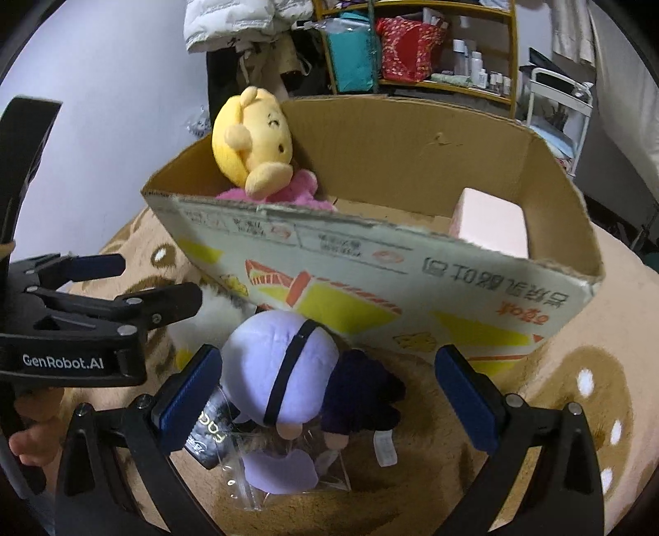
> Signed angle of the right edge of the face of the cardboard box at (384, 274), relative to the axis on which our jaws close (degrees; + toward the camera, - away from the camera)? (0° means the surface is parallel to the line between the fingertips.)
23
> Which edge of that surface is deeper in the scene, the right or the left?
left
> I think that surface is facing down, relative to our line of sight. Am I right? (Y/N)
Y
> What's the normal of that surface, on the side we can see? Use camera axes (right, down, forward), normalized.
[-0.39, 0.77, -0.51]
